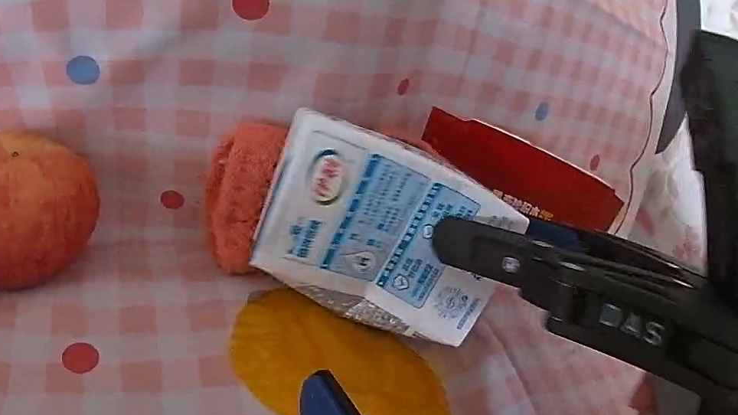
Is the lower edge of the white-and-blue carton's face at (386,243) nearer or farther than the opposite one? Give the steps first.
Normal (right, down, forward): (0.13, 0.36, -0.92)
Result: farther
